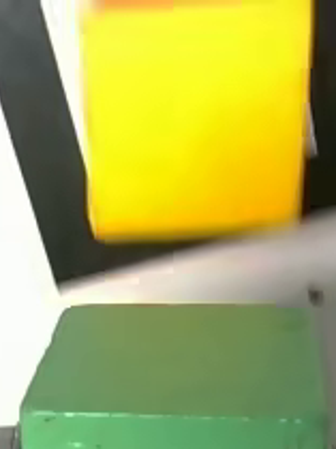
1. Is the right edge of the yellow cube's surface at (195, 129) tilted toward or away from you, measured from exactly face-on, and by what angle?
0 deg
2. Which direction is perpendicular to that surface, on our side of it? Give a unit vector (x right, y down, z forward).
(-0.02, 0.23, -0.97)
